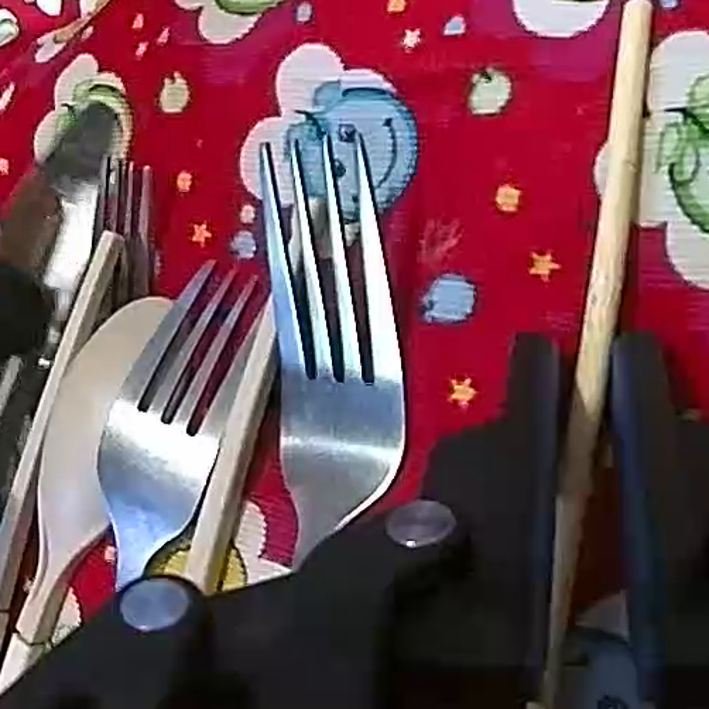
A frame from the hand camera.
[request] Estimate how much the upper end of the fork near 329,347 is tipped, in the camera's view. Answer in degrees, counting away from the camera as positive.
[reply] 15
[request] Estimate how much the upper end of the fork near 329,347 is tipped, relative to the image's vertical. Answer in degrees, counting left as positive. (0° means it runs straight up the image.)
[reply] 3
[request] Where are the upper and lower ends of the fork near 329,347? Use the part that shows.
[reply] 324,127 and 347,564
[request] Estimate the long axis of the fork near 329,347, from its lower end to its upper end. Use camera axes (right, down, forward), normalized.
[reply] [-0.05, -0.97, 0.23]
